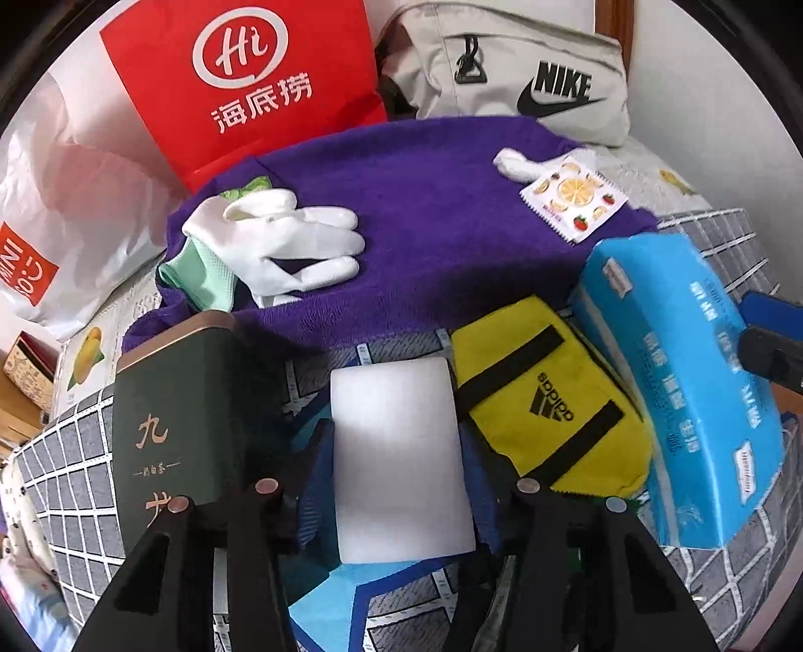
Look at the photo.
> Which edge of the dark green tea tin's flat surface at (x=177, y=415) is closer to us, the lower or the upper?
Lower.
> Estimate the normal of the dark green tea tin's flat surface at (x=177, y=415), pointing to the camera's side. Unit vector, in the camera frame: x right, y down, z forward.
(-0.05, -0.53, -0.85)
